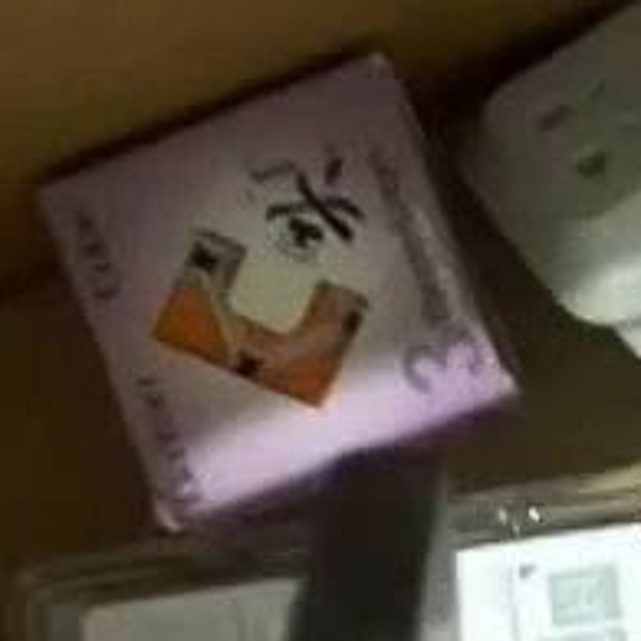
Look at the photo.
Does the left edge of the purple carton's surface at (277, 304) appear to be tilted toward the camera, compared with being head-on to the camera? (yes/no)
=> no
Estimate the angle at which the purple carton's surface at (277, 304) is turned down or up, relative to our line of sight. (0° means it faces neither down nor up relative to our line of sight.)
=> 5° up
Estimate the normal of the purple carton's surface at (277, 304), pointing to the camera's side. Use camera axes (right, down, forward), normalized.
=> [-0.14, -0.09, -0.99]
